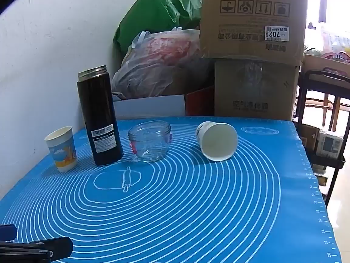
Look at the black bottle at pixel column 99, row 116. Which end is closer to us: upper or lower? upper
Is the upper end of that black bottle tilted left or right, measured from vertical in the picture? left
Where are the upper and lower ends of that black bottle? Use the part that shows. column 91, row 68 and column 111, row 163
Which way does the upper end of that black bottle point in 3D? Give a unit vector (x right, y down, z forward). (-0.14, -0.95, -0.28)
